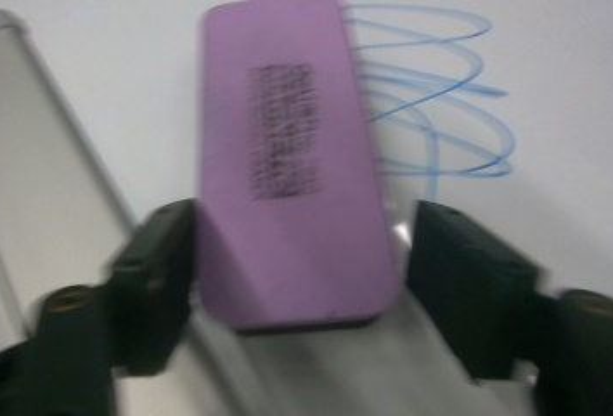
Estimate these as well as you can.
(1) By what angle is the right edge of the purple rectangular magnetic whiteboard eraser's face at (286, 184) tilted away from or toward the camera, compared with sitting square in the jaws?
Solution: Toward by 3 degrees
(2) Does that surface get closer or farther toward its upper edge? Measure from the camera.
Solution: Farther
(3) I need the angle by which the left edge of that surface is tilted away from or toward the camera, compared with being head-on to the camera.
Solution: Toward by 1 degree
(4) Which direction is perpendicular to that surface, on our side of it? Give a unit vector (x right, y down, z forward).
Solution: x=0.06, y=-0.40, z=-0.91
